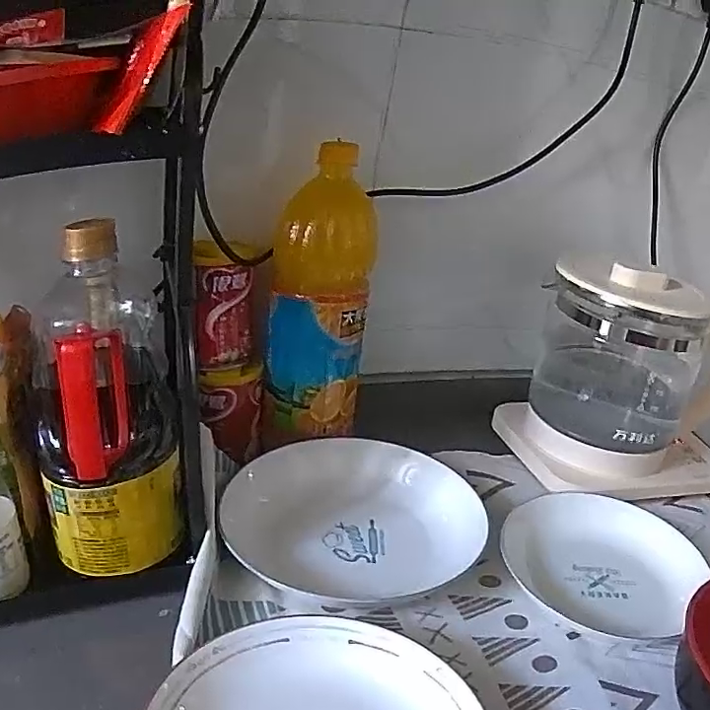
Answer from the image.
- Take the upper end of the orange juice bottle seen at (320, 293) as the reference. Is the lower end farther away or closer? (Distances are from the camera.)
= farther away
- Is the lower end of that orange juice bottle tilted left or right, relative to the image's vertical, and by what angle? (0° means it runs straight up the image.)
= 5° left
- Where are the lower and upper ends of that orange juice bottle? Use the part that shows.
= (310, 449) and (336, 140)
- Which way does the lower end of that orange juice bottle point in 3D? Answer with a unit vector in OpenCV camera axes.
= [-0.07, 0.95, 0.30]
